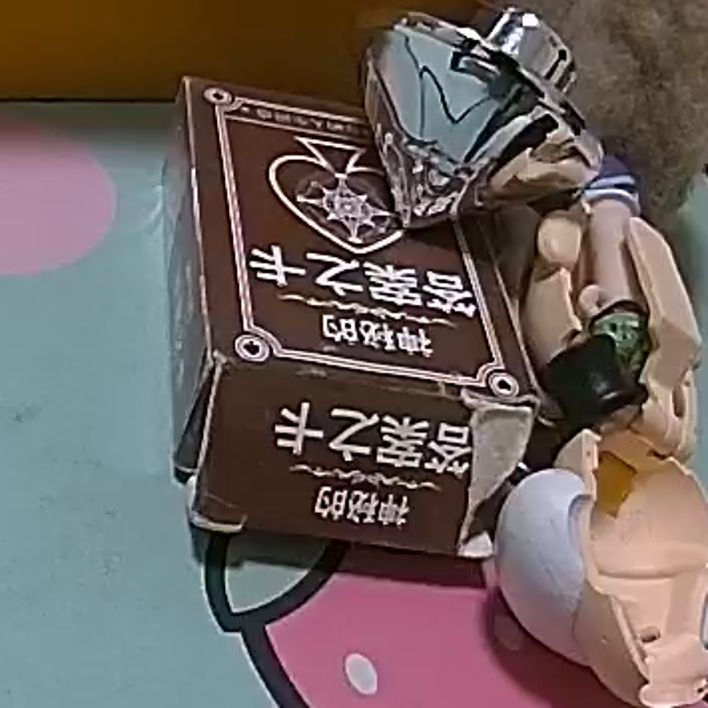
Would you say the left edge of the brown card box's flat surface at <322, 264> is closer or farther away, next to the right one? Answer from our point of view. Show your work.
Normal (right, down, forward): (0.30, -0.69, -0.66)
Result: Closer
